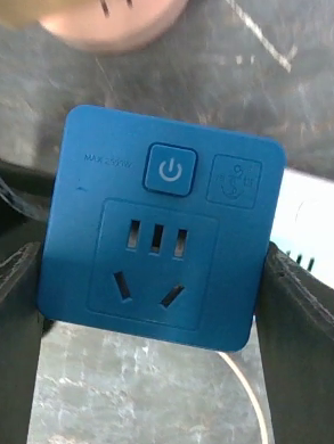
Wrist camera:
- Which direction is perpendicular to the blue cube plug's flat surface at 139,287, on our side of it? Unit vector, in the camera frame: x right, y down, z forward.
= [0.01, 0.22, -0.98]
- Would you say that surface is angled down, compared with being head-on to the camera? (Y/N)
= Y
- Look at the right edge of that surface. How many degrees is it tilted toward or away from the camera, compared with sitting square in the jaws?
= 0 degrees.
